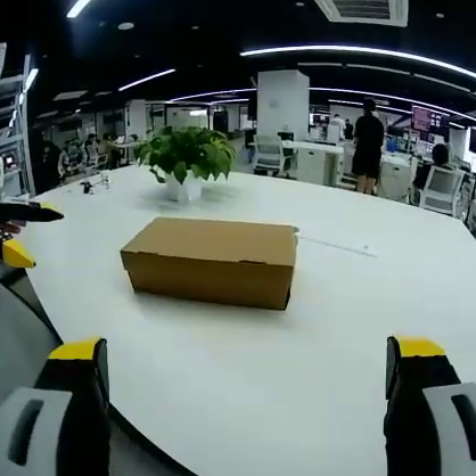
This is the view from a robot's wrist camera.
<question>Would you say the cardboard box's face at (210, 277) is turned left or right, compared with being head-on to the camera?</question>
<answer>Left.</answer>
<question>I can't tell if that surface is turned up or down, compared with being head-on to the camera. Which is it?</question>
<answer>Down.</answer>
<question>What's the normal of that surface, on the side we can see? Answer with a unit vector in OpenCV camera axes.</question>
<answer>x=-0.18, y=0.47, z=-0.86</answer>
